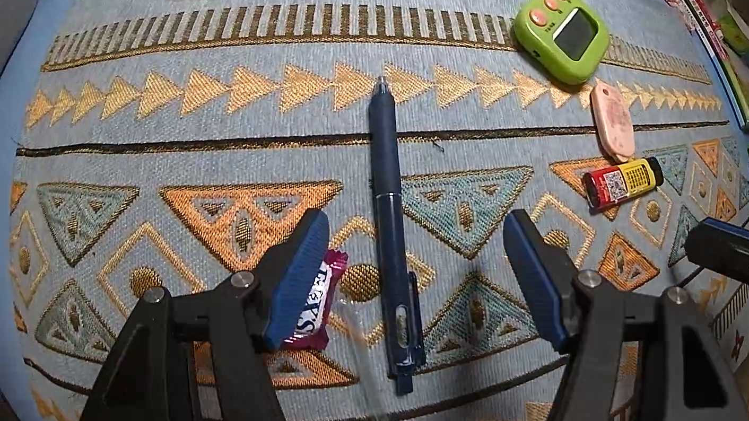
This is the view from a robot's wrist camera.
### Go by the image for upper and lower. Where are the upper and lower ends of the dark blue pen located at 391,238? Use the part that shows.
378,77 and 410,395

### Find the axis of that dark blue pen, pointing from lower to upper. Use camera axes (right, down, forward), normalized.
x=-0.08, y=-0.98, z=0.17

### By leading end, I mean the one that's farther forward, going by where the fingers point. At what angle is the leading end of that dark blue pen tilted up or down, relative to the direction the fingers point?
51 deg up.

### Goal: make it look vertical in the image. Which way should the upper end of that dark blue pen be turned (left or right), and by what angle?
Turn it 6 deg right.

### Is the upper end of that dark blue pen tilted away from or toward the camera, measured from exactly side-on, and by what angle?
6 deg away.

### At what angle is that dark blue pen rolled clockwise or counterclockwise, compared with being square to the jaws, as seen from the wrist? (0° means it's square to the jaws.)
8 deg counterclockwise.

